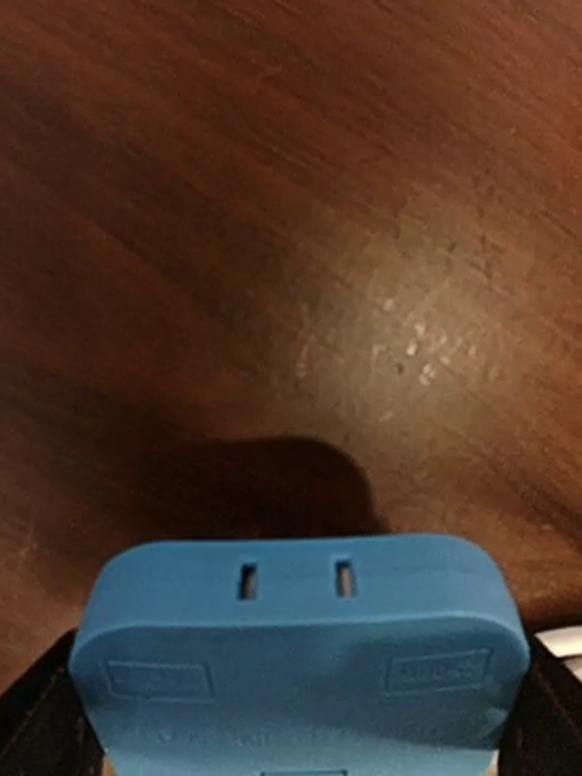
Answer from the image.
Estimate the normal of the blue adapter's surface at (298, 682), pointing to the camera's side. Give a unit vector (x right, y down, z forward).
x=0.02, y=0.36, z=-0.93
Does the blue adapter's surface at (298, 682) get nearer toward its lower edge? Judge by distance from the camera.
Nope.
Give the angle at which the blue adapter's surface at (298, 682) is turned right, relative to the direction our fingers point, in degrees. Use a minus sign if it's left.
2
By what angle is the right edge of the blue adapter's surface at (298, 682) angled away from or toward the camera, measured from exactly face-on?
3 degrees away.
